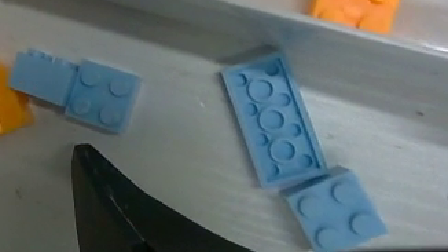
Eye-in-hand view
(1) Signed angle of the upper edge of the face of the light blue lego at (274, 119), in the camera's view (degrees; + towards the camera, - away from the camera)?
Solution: 0
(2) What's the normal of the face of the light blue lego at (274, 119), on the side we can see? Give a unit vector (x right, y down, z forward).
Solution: [0.06, 0.02, -1.00]
